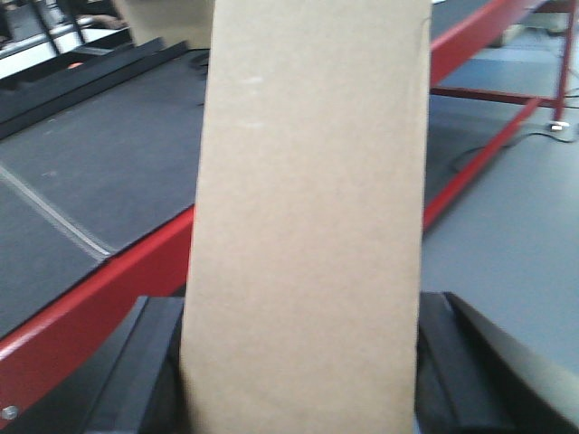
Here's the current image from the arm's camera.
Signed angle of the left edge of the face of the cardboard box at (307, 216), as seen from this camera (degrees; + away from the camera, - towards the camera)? 2
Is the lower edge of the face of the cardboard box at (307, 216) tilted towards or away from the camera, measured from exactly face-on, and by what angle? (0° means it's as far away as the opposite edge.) Towards by 6°.
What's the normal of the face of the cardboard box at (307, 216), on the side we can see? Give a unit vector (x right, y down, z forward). [-0.07, -0.11, -0.99]
